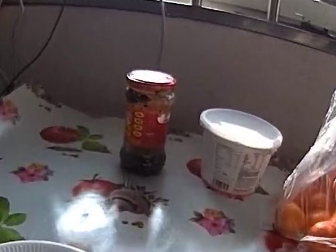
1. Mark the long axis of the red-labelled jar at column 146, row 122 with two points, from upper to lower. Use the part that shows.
column 151, row 70 and column 140, row 175
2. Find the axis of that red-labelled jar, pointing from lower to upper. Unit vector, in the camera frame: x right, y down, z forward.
(0.14, -0.92, -0.37)
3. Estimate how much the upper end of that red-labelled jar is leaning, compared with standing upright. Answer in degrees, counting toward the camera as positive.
0
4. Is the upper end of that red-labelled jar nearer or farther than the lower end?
nearer
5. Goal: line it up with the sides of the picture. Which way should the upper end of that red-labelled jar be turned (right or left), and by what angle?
turn it left by 6 deg
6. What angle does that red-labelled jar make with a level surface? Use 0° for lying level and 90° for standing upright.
90 deg
